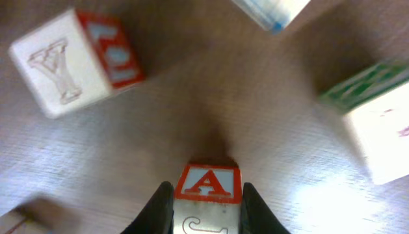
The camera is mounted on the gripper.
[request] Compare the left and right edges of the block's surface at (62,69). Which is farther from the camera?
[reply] left
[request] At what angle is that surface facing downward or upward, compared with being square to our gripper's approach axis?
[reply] up by 6°
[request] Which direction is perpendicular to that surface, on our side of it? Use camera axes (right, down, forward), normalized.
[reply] (-0.12, 0.32, -0.94)
